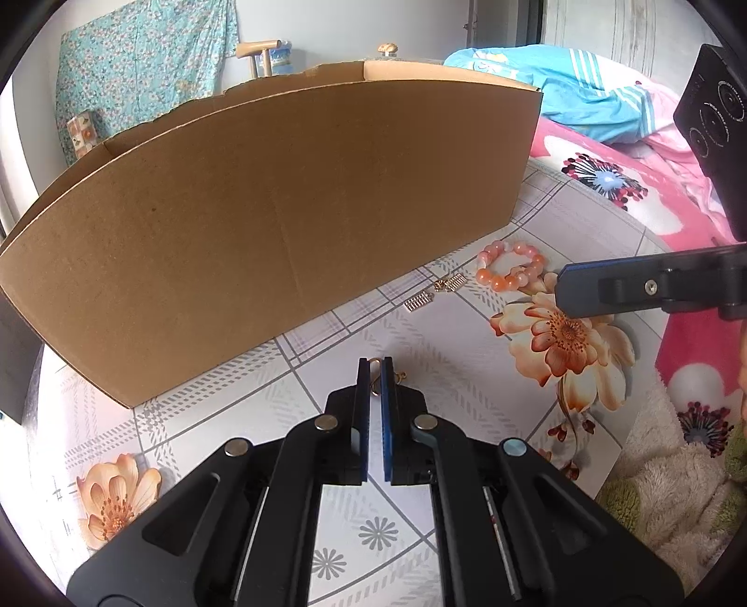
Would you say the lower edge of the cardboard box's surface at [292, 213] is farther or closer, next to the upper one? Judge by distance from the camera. farther
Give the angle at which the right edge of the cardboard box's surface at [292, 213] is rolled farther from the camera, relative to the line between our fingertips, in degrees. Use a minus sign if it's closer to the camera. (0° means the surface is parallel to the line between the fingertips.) 33
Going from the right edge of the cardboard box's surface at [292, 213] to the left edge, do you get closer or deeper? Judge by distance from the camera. closer
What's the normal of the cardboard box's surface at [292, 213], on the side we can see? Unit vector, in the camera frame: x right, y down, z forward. (0.54, 0.67, -0.51)
